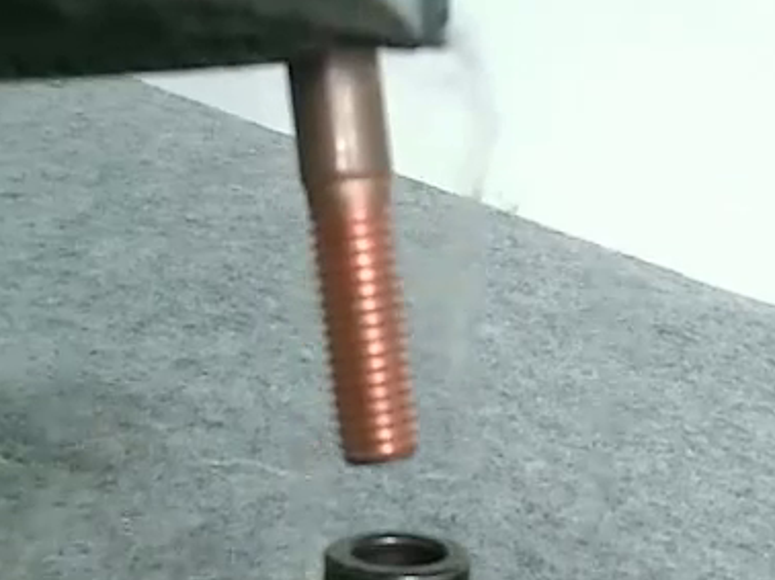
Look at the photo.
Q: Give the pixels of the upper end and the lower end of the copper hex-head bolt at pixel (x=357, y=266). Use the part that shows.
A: (x=335, y=52) and (x=378, y=462)
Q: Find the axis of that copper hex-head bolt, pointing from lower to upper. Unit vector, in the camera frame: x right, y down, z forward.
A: (-0.09, -0.99, -0.04)
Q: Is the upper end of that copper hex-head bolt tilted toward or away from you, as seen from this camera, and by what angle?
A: 1 deg toward.
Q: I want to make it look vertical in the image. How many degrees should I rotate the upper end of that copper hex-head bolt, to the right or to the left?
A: Turn it 6 deg right.
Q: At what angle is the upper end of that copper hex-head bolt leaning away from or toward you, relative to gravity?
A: 25 deg away.
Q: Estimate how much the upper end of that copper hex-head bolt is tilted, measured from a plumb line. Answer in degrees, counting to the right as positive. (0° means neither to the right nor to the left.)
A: -15
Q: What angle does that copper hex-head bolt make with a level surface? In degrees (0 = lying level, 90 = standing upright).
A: 62 deg.
